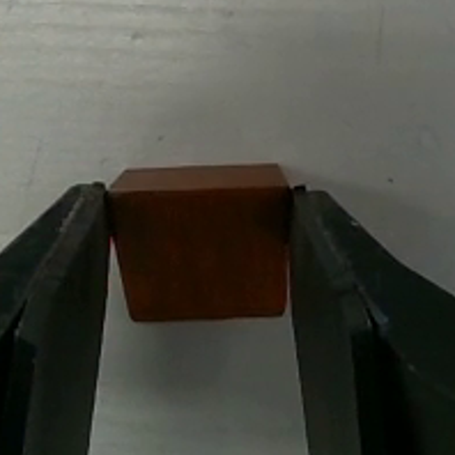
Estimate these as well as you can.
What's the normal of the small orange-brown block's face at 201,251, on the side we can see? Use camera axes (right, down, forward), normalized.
[0.00, 0.57, -0.82]
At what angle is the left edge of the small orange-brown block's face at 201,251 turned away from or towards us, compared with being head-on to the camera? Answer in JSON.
{"direction": "away", "degrees": 2}
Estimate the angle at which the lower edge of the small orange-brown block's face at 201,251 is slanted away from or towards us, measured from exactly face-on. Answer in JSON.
{"direction": "away", "degrees": 36}
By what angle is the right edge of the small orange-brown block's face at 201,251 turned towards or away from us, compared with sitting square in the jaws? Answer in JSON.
{"direction": "towards", "degrees": 1}
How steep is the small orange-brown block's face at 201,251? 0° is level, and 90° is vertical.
23 degrees
